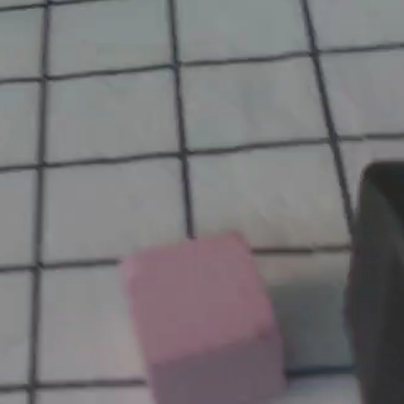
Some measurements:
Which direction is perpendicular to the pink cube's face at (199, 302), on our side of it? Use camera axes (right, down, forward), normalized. x=-0.05, y=-0.59, z=-0.80
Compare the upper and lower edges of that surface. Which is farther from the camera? upper
